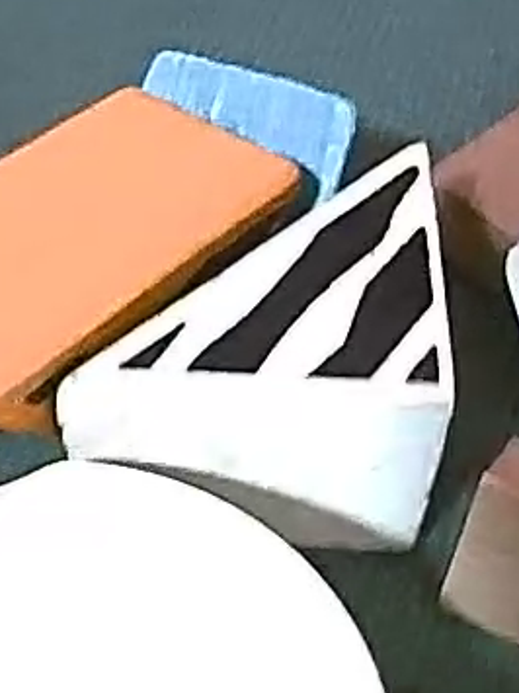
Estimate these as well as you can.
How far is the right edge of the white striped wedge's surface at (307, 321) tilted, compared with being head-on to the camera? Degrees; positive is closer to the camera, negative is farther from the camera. -5
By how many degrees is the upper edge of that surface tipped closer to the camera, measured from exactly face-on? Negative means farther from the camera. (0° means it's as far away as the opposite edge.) -41
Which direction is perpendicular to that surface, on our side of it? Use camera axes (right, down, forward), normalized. [0.03, -0.64, -0.77]
